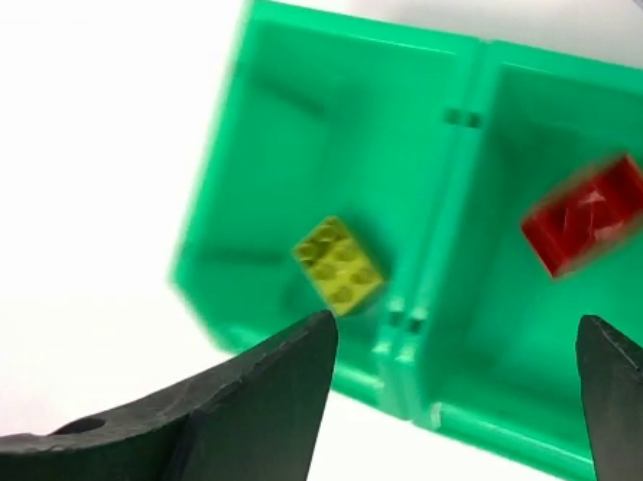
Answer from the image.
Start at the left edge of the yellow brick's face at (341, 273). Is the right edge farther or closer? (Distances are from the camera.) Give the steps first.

Normal (right, down, forward): x=-0.44, y=-0.11, z=-0.89
Result: Closer

